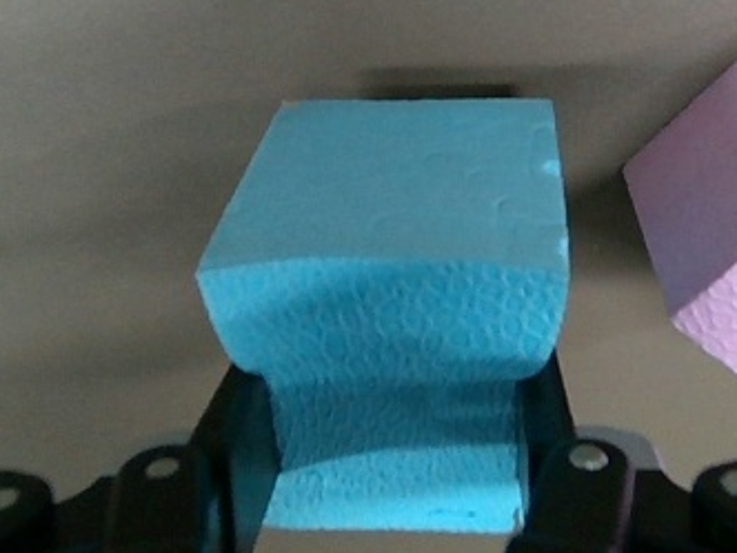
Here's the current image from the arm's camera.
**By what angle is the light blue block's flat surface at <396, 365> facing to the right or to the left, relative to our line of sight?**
8° left

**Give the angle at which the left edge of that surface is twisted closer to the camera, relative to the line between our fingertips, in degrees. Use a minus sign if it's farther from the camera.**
-4

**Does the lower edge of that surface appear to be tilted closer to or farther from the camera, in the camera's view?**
farther

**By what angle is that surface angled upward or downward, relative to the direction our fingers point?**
16° down

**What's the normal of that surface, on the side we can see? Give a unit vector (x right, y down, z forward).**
[-0.14, 0.59, -0.80]

